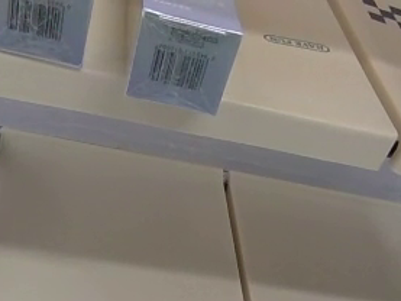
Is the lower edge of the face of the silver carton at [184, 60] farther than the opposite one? Yes
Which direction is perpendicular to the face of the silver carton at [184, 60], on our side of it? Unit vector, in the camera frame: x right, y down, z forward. [0.13, 0.57, -0.81]
